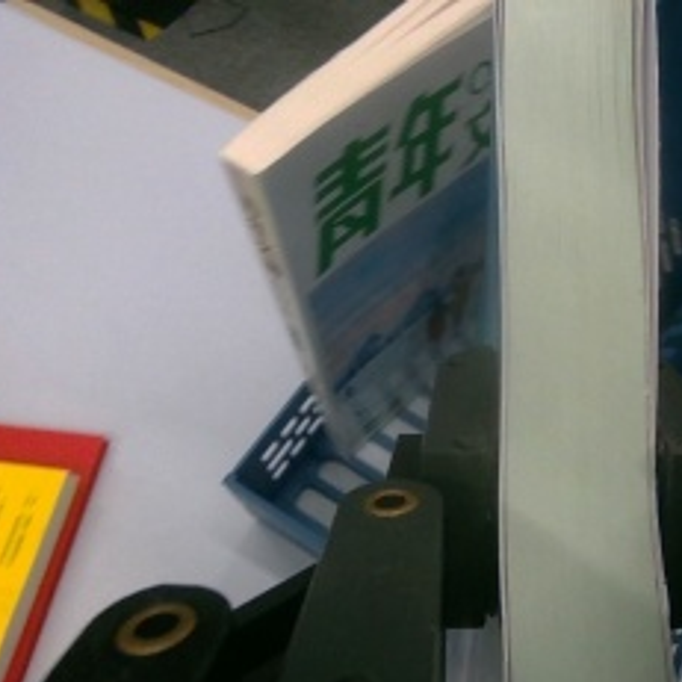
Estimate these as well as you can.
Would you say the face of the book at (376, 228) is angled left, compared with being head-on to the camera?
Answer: No
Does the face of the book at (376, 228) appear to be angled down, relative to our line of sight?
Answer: Yes
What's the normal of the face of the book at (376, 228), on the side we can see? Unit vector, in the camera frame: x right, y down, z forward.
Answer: x=0.68, y=0.58, z=-0.45
